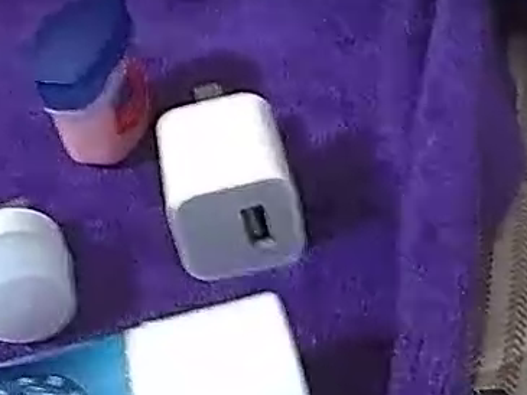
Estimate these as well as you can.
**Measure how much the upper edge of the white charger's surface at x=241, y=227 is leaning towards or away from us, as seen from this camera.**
towards by 43°

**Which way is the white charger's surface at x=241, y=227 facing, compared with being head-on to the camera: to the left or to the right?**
right

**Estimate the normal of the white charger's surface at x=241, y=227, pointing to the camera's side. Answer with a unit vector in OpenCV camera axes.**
x=0.14, y=0.65, z=-0.74

